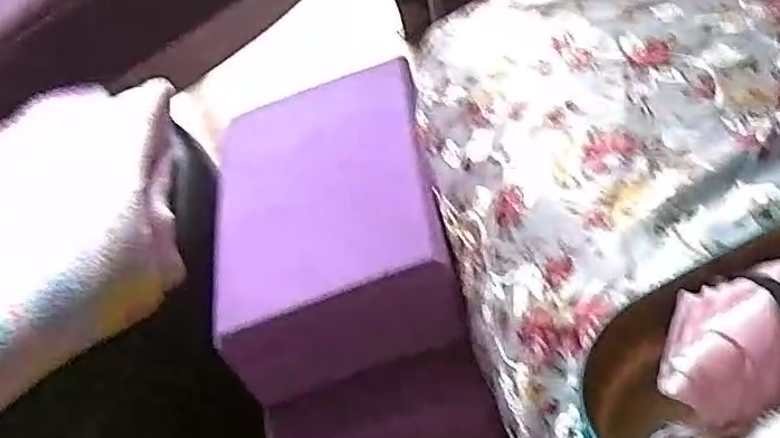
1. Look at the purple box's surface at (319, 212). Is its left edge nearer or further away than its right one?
further away
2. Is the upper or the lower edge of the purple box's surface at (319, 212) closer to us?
lower
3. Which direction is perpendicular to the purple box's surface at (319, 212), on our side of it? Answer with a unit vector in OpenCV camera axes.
x=-0.33, y=-0.66, z=-0.67
